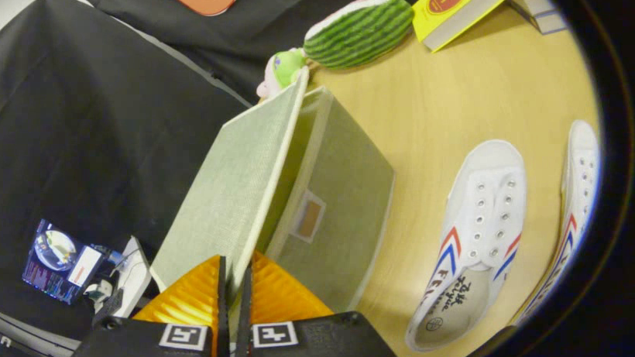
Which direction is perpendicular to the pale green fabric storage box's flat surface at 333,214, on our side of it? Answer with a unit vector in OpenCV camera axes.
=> (0.79, -0.06, -0.61)
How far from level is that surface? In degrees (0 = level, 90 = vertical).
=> 85°
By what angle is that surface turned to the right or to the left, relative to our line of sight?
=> to the right by 56°
